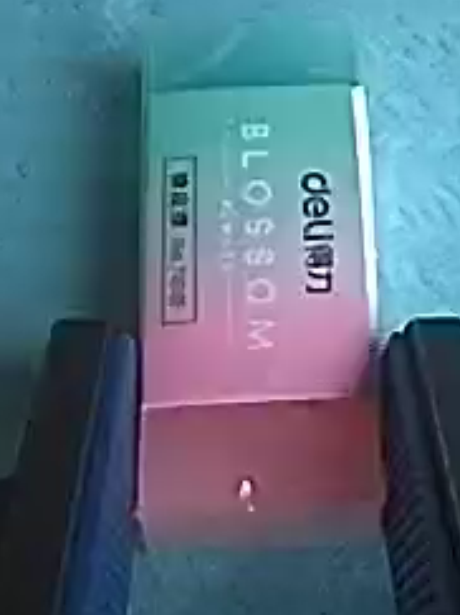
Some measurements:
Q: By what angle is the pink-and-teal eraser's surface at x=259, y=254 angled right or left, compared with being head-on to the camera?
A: 1 degree left
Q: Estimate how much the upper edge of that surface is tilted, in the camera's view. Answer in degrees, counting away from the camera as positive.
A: 30
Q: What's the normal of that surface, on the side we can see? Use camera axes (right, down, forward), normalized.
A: (-0.03, -0.48, -0.88)
